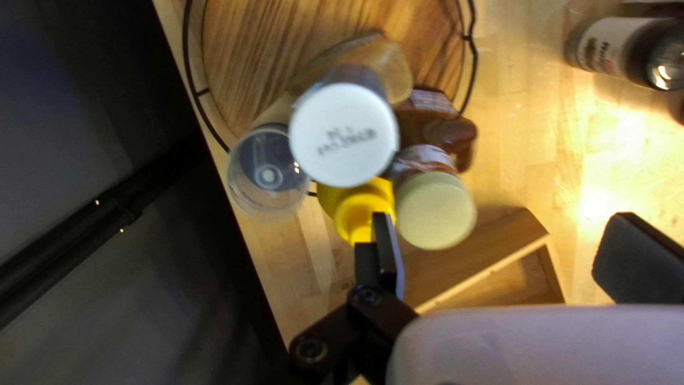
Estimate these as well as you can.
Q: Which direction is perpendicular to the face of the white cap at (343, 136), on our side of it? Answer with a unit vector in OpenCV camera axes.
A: [-0.03, 0.44, -0.90]
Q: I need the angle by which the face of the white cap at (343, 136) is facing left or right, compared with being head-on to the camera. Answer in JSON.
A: {"direction": "left", "degrees": 2}
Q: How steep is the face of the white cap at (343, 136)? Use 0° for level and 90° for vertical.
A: 1°
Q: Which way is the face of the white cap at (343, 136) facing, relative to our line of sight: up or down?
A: Down
